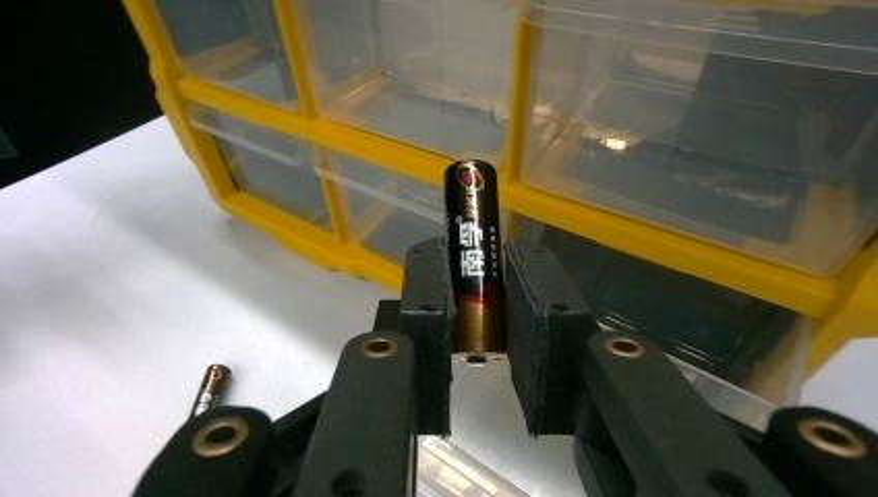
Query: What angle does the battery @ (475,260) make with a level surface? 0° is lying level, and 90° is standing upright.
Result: 22 degrees
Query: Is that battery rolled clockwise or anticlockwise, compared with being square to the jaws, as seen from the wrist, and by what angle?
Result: 3 degrees anticlockwise
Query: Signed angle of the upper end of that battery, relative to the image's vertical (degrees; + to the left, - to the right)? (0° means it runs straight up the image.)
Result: 4
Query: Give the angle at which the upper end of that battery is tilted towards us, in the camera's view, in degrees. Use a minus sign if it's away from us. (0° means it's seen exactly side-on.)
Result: -23
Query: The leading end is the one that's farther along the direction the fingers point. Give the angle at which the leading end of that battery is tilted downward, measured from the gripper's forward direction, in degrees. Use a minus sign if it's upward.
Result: -48
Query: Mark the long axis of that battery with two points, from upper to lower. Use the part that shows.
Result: (468,160) and (482,361)
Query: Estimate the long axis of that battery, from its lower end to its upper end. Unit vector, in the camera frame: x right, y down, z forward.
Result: (-0.03, -0.91, 0.40)
